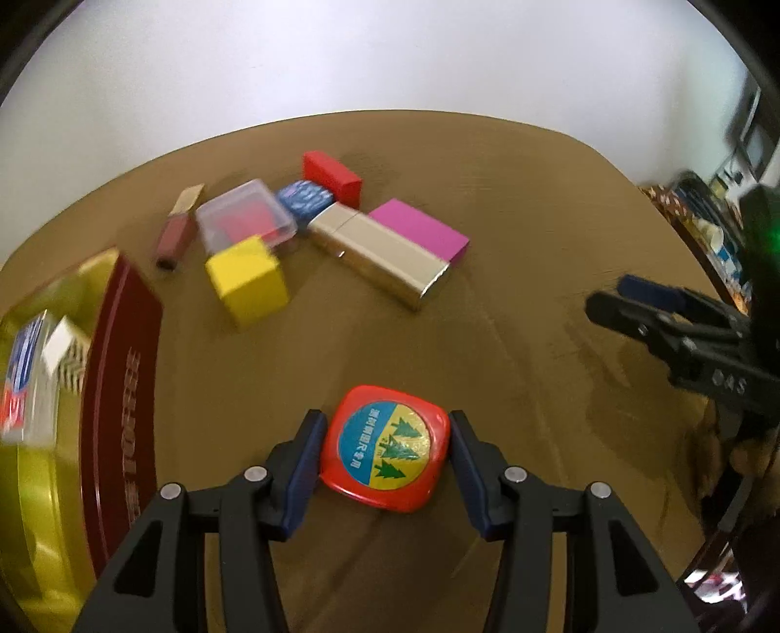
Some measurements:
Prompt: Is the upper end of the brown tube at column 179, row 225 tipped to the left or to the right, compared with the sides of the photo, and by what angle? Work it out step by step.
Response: Ends: upper column 196, row 181; lower column 165, row 269
Result: to the right by 19 deg

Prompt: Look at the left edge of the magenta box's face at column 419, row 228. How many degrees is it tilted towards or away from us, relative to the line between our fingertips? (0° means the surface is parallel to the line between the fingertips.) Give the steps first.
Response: Normal (right, down, forward): x=0.13, y=-0.52, z=-0.85
Line between the fingertips: x=1.00, y=0.01, z=0.03
Result: towards us by 6 deg

